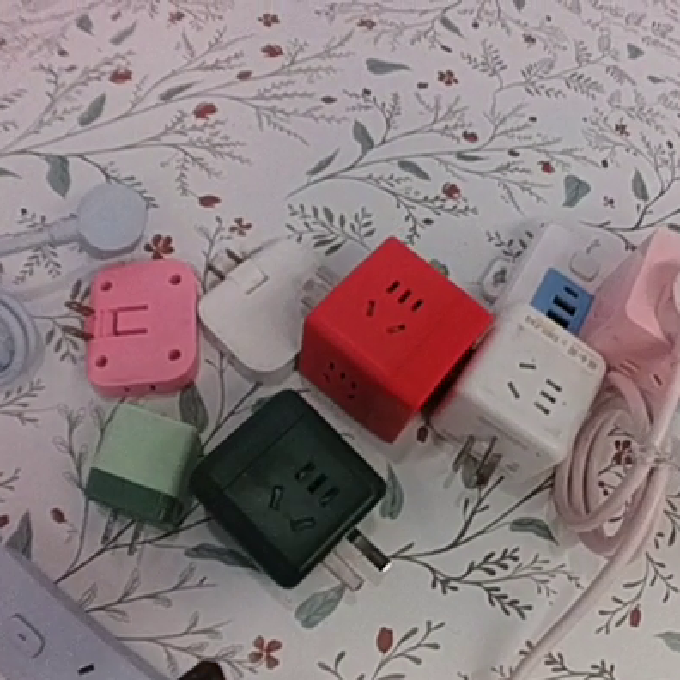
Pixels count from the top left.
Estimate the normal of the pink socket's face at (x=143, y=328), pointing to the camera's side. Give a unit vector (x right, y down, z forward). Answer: x=0.10, y=-0.41, z=-0.91
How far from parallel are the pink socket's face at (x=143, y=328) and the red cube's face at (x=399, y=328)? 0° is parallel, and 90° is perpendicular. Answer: 1°
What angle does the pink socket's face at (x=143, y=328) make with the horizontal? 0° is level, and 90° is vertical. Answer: 1°
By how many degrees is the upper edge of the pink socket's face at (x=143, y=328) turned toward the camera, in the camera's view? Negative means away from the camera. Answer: -26
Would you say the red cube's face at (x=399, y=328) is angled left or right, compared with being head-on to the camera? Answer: right
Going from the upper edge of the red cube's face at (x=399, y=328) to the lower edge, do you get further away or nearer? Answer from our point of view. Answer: nearer
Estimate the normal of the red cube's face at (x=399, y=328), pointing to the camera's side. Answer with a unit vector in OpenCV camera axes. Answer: x=0.11, y=-0.42, z=-0.90
